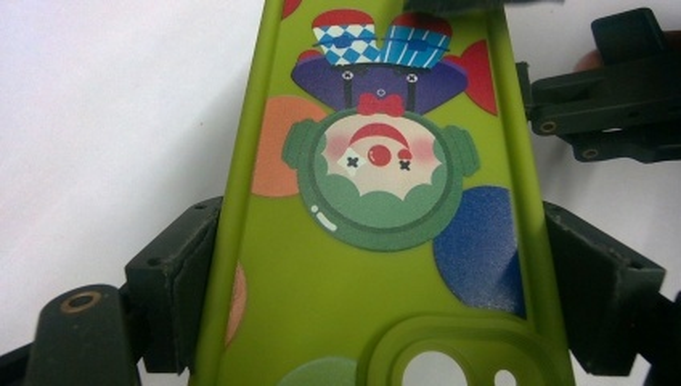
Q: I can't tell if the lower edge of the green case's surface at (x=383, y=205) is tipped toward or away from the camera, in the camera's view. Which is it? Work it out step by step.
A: Normal (right, down, forward): x=-0.03, y=-0.34, z=-0.94
Result: Toward.
